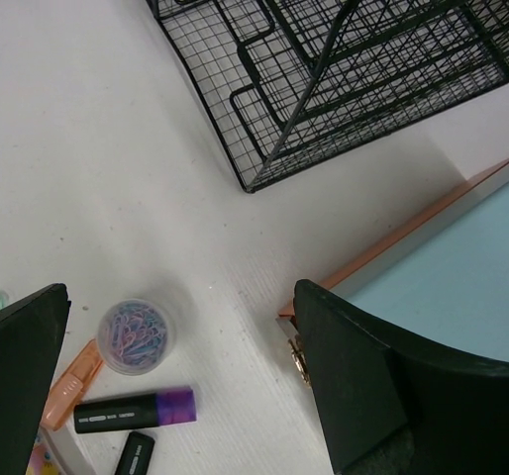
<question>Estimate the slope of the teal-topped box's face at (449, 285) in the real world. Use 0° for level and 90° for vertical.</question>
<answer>2 degrees</answer>
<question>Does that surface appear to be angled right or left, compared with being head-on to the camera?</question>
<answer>right</answer>
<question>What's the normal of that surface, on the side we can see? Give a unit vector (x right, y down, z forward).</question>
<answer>x=0.14, y=-0.16, z=-0.98</answer>
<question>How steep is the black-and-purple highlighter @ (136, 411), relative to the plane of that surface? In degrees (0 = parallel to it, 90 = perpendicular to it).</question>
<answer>3 degrees</answer>
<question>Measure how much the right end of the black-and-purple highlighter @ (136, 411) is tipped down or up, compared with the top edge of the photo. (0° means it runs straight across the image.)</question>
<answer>8 degrees up</answer>
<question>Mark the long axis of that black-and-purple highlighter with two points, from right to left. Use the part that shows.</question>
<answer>(195, 402) and (73, 420)</answer>
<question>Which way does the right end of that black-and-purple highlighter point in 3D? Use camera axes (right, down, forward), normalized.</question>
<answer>x=0.98, y=-0.16, z=0.12</answer>
